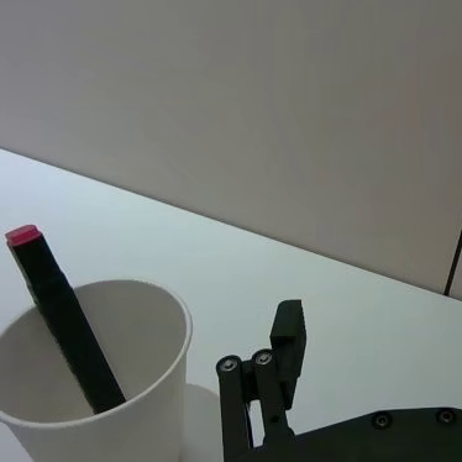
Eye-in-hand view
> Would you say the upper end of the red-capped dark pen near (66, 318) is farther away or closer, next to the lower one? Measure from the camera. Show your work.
Ends: upper (20, 227); lower (112, 409)
Axis, lower to upper (right, down, forward): (-0.32, -0.89, -0.33)
Result: closer
